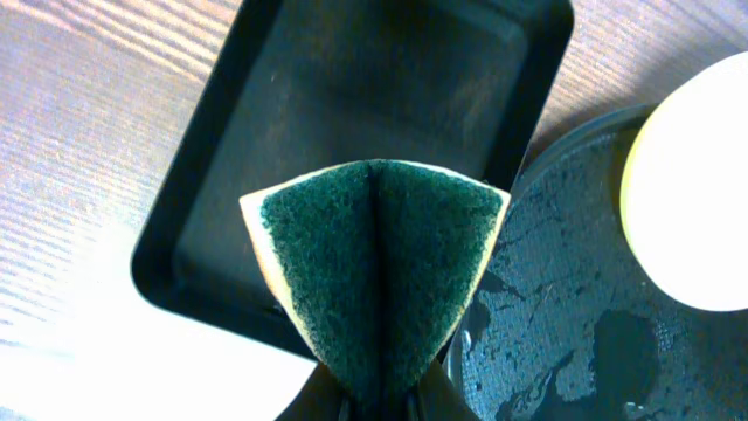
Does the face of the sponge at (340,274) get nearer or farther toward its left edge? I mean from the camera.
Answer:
Nearer
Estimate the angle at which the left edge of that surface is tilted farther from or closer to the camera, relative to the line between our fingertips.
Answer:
16 deg closer
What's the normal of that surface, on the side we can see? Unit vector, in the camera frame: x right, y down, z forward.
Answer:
[0.28, -0.27, -0.92]
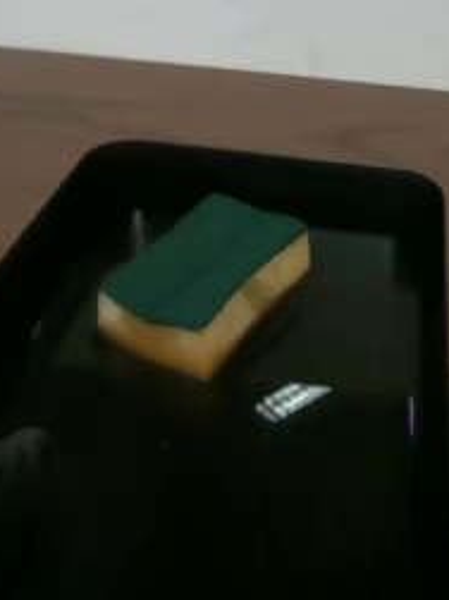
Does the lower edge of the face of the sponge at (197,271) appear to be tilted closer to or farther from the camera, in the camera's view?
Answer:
Closer
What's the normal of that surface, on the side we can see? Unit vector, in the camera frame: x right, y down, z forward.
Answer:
[-0.03, -0.75, -0.66]
